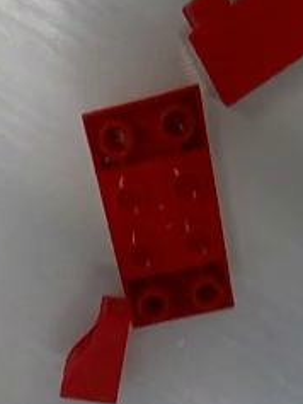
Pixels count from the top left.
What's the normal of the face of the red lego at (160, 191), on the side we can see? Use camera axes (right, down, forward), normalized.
(0.07, 0.20, -0.98)
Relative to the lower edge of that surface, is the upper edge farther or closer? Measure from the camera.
closer
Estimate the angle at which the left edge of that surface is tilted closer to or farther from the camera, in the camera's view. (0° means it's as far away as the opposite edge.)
5° closer to the camera
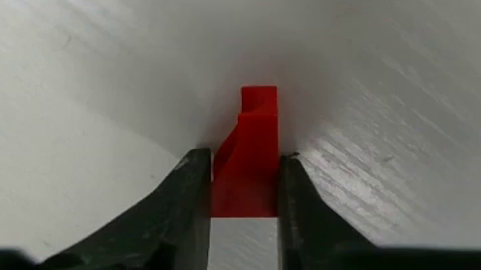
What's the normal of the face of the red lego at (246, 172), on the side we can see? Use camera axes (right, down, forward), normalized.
(-0.11, 0.38, -0.92)
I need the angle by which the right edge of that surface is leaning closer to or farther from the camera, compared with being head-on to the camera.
7° closer to the camera
